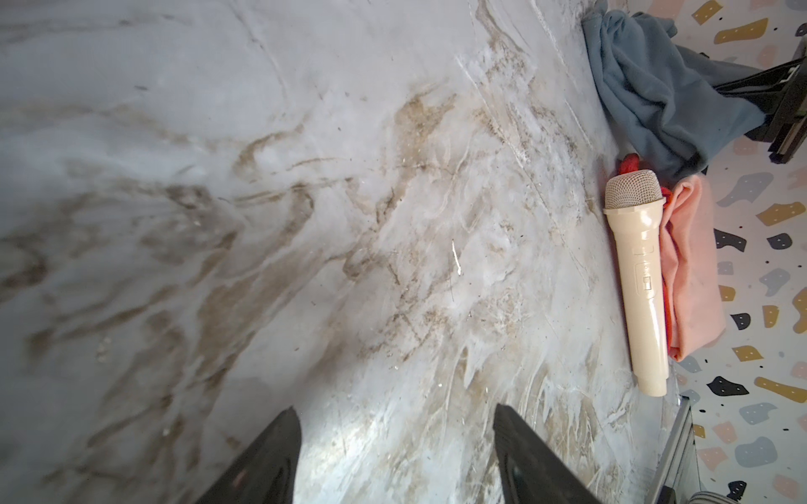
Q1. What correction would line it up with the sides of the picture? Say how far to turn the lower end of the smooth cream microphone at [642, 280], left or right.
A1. turn it 6° left

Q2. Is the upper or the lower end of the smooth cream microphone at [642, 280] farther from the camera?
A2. lower

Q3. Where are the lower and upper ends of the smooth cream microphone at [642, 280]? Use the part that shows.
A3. [654, 396] and [630, 172]

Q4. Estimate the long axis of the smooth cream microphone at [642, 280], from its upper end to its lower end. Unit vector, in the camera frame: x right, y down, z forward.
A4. (0.25, 0.96, 0.14)

